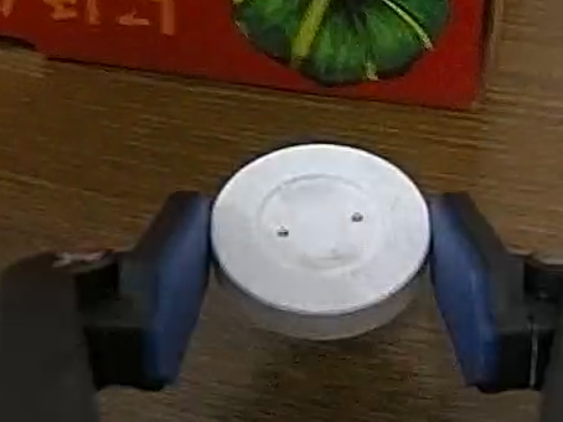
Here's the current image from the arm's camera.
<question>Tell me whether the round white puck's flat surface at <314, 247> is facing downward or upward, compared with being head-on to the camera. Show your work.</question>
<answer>Normal (right, down, forward): [-0.08, -0.64, -0.76]
Result: up</answer>
